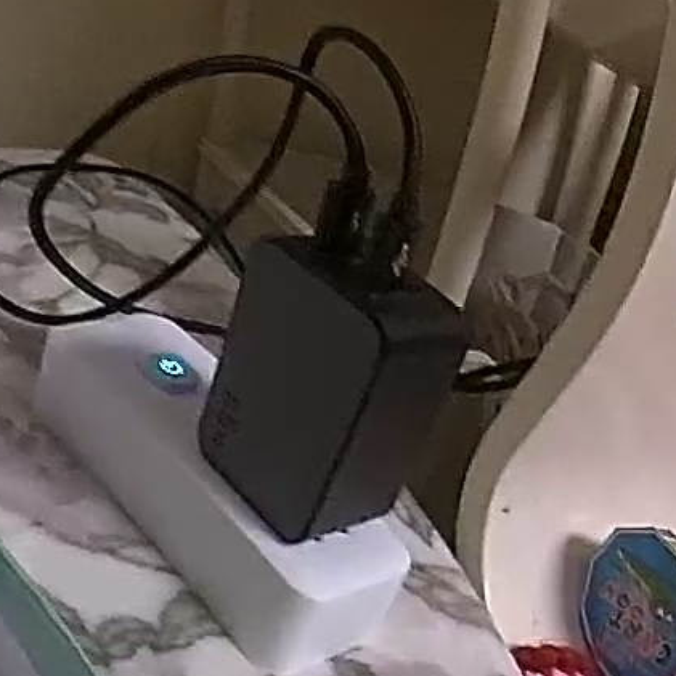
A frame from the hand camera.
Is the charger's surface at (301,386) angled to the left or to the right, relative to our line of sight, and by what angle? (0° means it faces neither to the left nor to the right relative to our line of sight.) to the left by 41°
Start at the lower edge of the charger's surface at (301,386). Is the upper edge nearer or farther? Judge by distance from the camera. nearer
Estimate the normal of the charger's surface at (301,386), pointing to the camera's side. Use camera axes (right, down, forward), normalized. x=-0.61, y=0.13, z=-0.78
